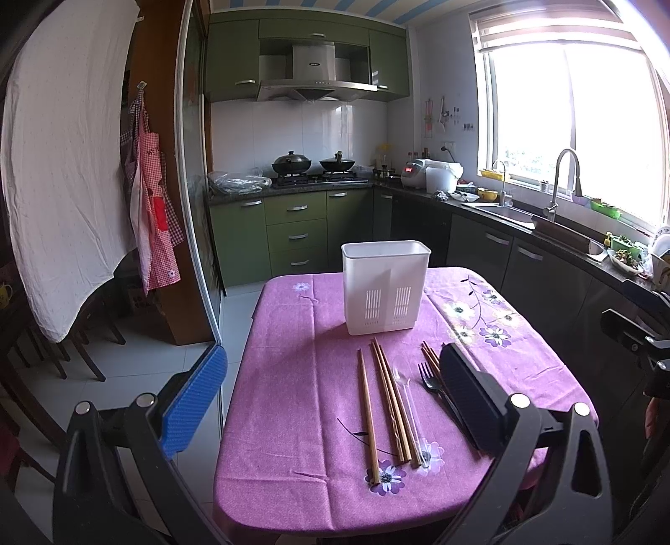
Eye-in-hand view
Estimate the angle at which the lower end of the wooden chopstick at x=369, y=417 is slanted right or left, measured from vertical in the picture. right by 7 deg
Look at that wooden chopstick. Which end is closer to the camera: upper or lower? lower
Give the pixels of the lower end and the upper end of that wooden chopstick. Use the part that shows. x=376, y=484 and x=360, y=348
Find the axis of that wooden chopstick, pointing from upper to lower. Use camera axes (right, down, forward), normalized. [0.01, 0.44, -0.90]
